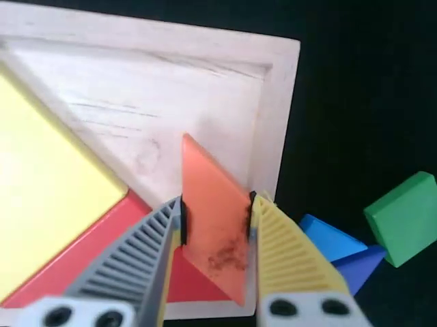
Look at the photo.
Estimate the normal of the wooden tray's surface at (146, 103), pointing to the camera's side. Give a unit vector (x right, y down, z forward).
(0.20, 0.26, -0.95)

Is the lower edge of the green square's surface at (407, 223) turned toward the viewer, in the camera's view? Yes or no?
no

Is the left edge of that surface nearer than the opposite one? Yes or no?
yes

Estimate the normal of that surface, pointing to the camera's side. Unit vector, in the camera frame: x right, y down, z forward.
(0.19, 0.24, -0.95)

